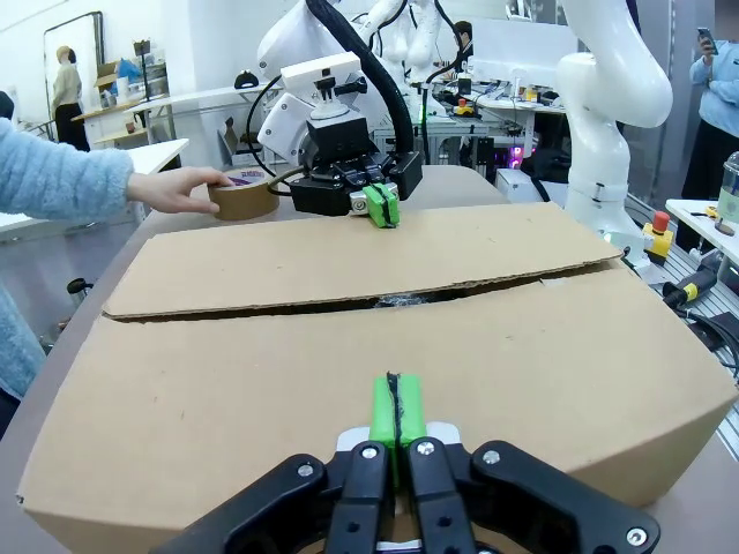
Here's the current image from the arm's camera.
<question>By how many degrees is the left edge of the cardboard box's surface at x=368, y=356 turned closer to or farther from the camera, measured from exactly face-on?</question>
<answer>2° farther</answer>
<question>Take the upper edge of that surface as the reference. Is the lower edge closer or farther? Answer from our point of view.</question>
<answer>closer</answer>
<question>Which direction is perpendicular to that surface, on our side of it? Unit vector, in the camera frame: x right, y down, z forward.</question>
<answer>[-0.02, -0.85, -0.53]</answer>
